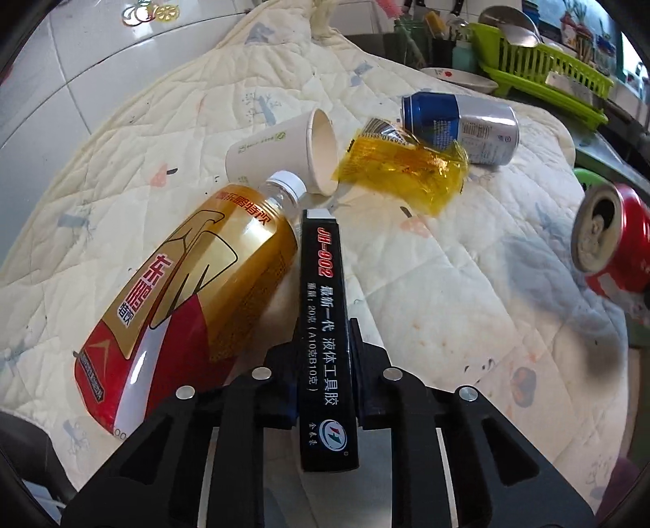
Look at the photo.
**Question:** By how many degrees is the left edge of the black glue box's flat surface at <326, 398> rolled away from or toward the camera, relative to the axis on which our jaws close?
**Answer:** 3° toward

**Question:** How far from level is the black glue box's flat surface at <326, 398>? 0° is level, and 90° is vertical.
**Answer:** 13°

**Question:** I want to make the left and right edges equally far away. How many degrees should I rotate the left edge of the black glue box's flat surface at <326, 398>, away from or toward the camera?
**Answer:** Turn it 4° away from the camera

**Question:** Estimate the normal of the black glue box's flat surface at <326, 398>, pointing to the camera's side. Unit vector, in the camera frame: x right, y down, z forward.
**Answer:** (0.06, -0.62, -0.78)

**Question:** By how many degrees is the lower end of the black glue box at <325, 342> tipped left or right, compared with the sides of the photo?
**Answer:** 2° right

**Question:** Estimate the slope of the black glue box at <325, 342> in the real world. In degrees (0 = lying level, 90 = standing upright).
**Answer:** 1°

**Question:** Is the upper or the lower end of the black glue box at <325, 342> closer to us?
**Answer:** Lower

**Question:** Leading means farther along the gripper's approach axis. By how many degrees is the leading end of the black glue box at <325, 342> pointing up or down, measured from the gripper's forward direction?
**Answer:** 38° up

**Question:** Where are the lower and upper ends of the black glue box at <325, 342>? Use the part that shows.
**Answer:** <330, 472> and <320, 208>

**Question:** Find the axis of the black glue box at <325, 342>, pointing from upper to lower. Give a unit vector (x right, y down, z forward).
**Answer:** (0.03, 0.80, -0.60)

